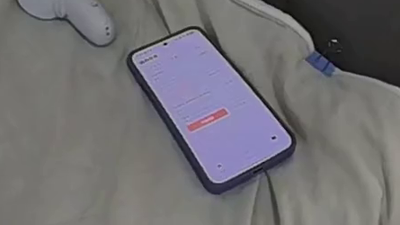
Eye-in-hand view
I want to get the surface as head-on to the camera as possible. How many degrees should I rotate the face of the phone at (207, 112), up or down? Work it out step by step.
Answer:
Normal (right, down, forward): [0.04, -0.66, -0.75]
Result: turn it 42 deg down
